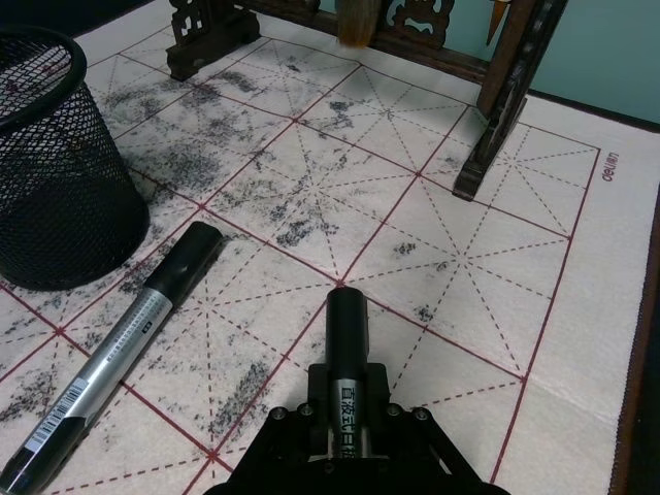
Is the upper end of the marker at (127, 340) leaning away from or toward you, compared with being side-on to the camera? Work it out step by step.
Ends: upper (214, 227); lower (8, 494)
Axis, lower to upper (right, down, forward): (0.39, -0.74, 0.55)
Result: away
